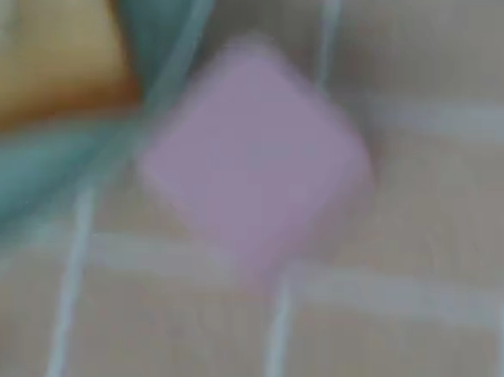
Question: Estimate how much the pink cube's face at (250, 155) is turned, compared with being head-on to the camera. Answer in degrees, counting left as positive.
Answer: 6

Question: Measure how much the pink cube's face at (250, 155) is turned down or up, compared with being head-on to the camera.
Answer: up by 16°

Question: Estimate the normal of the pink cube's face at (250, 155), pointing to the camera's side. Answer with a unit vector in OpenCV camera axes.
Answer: [-0.10, -0.25, -0.96]

